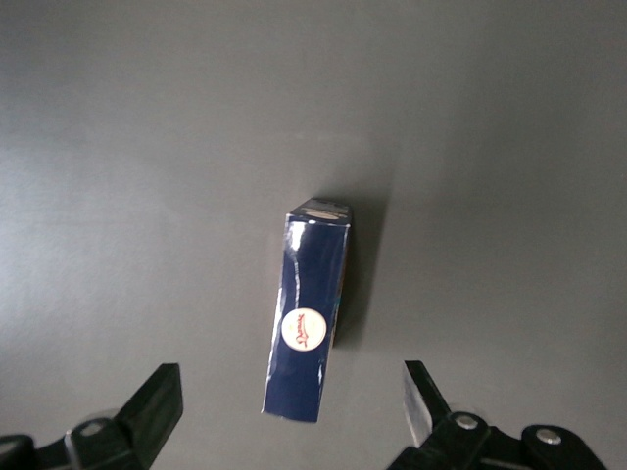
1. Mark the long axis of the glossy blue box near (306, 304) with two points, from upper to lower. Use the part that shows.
(319, 199) and (291, 419)
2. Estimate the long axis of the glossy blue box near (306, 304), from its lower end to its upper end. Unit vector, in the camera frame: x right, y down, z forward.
(0.12, -0.98, -0.17)
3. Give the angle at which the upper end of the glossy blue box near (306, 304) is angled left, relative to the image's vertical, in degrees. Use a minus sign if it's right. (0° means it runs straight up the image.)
-7
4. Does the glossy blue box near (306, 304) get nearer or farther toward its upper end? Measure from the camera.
nearer
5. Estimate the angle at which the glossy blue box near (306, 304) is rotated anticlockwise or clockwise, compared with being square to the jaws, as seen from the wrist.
8° clockwise
